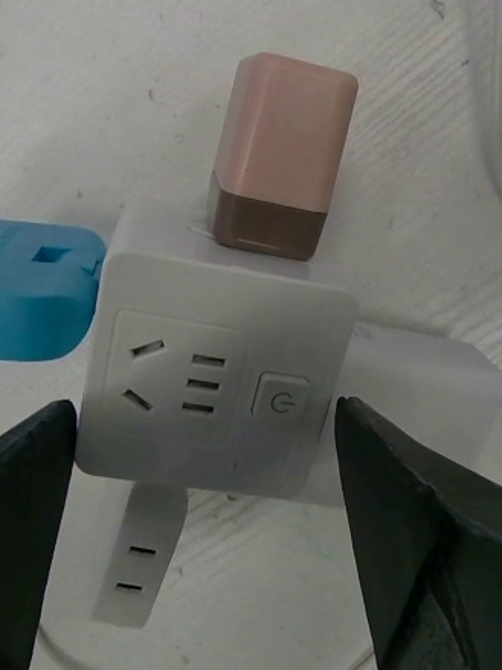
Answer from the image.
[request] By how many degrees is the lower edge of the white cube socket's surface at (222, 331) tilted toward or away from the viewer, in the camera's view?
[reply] 22° away
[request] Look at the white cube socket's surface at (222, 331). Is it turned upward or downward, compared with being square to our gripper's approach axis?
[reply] up
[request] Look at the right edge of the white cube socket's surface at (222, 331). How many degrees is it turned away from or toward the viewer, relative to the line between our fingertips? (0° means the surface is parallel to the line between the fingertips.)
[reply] 4° away
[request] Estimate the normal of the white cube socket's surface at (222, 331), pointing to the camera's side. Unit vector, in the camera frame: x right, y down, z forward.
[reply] (0.11, 0.38, -0.92)
